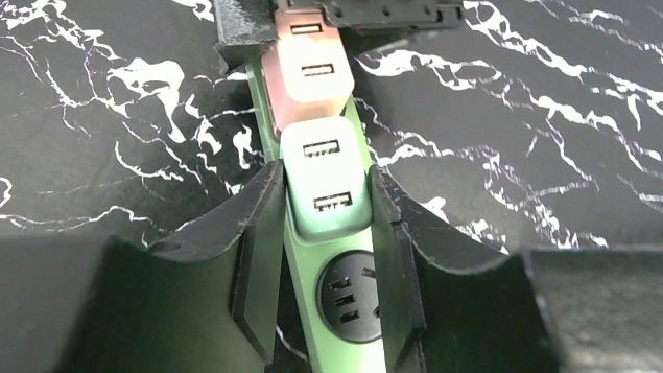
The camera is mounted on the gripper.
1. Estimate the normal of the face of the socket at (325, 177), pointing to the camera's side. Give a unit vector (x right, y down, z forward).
(0.09, -0.17, -0.98)
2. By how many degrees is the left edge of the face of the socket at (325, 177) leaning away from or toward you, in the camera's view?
toward me by 5 deg
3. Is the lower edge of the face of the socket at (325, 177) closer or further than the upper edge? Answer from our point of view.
closer
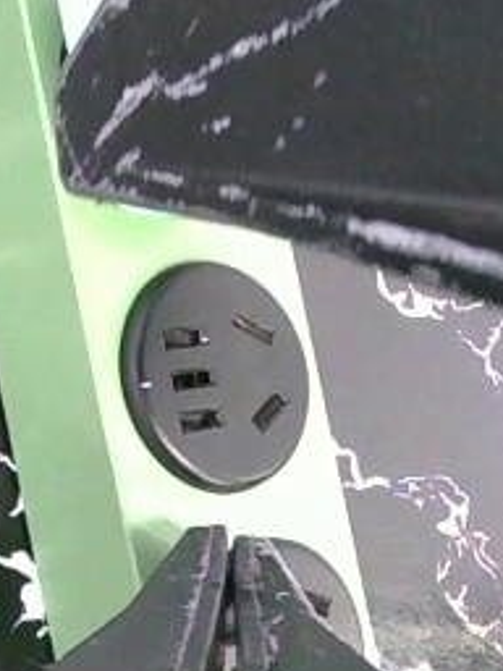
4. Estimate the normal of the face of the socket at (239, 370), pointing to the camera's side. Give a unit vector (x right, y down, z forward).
(0.64, -0.23, -0.73)
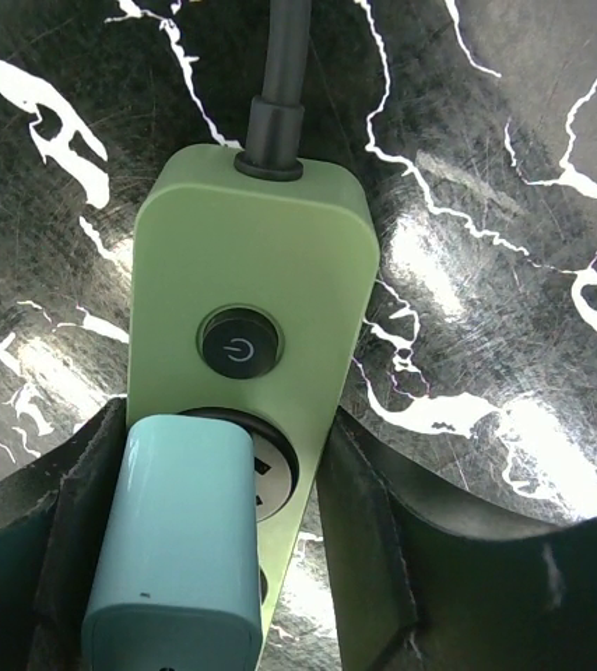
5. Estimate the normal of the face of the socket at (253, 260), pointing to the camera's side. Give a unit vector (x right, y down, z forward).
(0.03, 0.51, -0.86)
